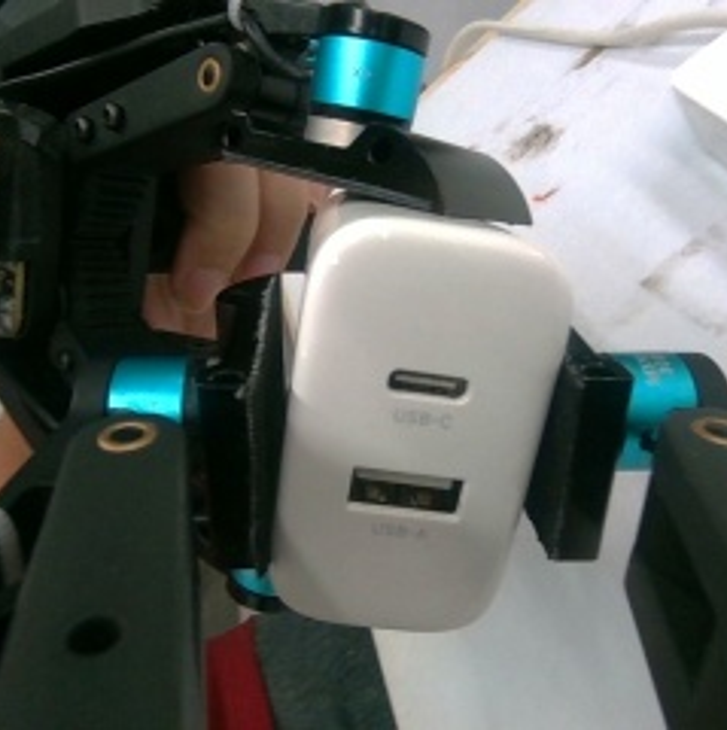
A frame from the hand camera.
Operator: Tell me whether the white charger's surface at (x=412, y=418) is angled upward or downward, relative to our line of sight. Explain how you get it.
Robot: Normal (right, down, forward): x=0.06, y=0.30, z=-0.95
Result: Down
